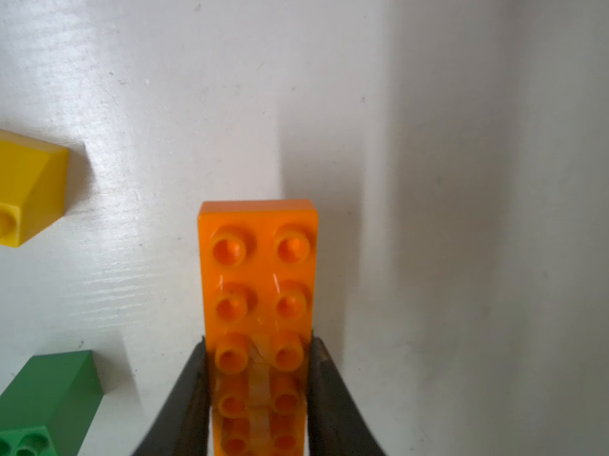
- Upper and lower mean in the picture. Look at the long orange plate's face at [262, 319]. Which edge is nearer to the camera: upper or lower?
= upper
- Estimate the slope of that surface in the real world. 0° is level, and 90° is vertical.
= 7°
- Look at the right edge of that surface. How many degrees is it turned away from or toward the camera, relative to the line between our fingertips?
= away by 1°
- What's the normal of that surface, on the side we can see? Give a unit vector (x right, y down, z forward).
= [0.19, 0.34, -0.92]
